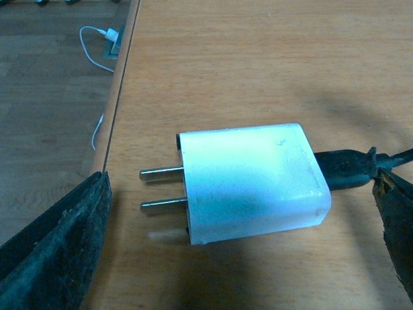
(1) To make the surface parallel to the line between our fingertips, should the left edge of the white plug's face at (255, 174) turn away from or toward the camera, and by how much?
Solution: turn it away from the camera by 1 degree
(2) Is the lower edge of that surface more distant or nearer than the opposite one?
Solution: nearer
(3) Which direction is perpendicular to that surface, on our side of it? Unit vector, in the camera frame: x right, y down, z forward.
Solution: (0.04, -0.57, -0.82)
